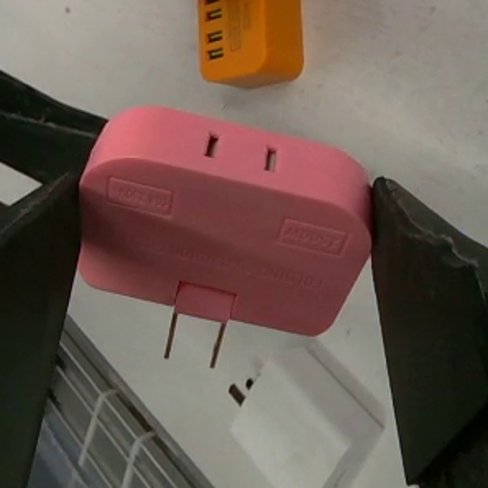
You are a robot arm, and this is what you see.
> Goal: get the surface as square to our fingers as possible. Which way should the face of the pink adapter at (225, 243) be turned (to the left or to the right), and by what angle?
turn it to the right by 5 deg
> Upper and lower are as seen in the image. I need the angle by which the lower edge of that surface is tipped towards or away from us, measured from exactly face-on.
away from us by 52 deg
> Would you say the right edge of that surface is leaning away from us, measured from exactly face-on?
no
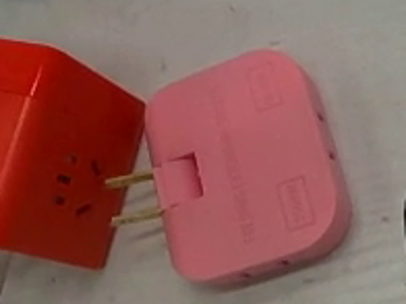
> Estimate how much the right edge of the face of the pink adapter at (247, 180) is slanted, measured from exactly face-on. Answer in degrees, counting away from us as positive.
-22
